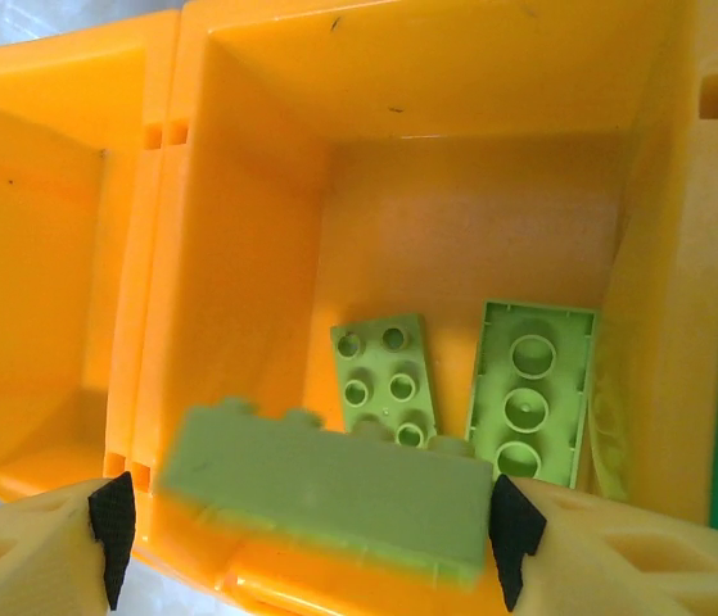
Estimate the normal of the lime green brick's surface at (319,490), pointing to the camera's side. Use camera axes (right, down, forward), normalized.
[-0.16, -0.51, -0.84]
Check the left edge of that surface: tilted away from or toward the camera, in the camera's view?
Away
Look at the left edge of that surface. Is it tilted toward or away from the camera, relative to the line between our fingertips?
Away
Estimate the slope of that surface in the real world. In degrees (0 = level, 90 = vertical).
29 degrees
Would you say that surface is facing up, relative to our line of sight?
Yes
